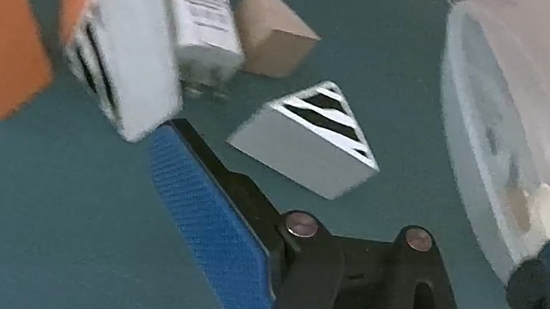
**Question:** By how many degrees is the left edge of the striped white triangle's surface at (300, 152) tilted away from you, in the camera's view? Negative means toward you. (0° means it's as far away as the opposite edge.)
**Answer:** 7

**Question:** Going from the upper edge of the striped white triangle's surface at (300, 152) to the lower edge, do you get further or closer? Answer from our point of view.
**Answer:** further

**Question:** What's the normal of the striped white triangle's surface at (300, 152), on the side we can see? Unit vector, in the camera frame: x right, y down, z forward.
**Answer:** x=-0.11, y=0.78, z=-0.62

